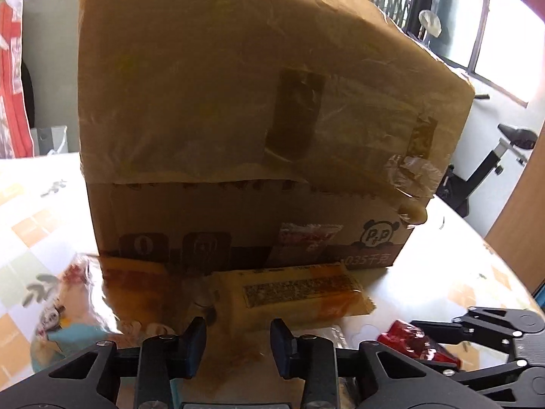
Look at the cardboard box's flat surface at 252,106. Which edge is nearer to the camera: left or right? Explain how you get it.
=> Normal (right, down, forward): [0.30, 0.56, -0.77]
Result: the left edge
